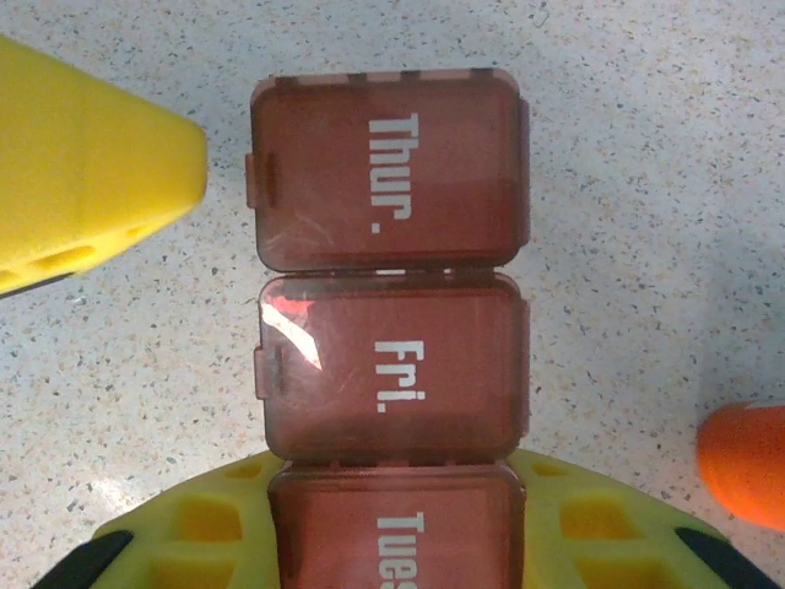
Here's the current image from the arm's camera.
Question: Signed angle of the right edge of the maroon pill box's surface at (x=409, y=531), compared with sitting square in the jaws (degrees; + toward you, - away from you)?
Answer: 3

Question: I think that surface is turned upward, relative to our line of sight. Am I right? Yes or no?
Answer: No.

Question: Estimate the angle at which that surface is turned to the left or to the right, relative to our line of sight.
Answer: 2 degrees left.

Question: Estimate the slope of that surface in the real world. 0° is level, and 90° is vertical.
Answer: 20 degrees.

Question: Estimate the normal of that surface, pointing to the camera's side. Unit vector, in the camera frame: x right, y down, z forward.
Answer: [-0.06, 0.07, -1.00]

